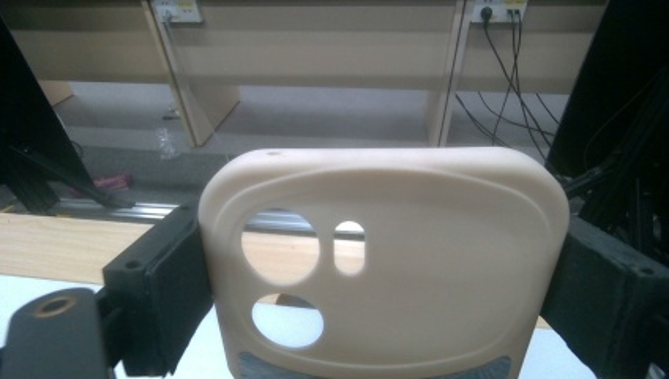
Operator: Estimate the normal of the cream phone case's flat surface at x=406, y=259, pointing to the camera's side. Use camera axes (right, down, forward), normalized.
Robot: x=-0.06, y=0.33, z=-0.94
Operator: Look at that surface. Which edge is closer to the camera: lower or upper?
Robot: the upper edge
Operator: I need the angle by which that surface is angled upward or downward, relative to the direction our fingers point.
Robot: downward by 2 deg
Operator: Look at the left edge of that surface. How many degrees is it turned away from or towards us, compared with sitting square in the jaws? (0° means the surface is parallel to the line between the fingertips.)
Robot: away from us by 4 deg
